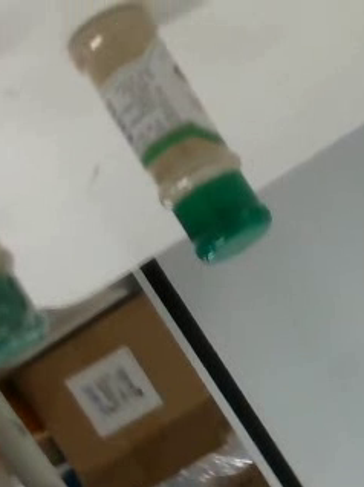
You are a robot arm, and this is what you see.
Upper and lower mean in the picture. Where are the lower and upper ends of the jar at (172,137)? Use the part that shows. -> (242,249) and (94,14)
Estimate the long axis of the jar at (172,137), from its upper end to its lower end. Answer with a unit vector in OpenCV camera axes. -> (0.50, 0.84, -0.21)
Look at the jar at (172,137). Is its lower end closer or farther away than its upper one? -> Closer
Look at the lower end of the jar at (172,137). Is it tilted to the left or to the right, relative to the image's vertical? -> Right
